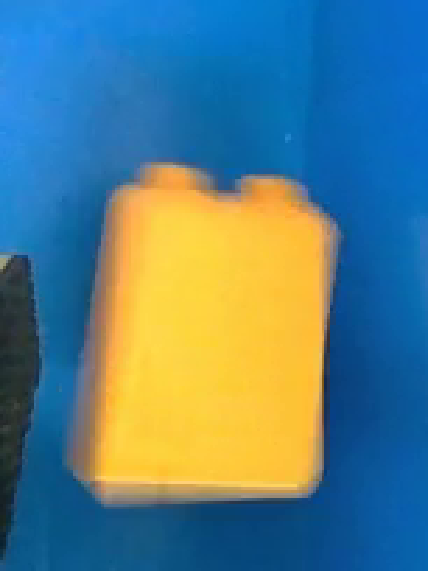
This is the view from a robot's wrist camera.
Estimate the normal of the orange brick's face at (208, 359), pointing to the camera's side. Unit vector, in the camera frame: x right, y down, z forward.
(0.29, -0.04, -0.96)
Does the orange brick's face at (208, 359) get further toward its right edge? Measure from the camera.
Yes.
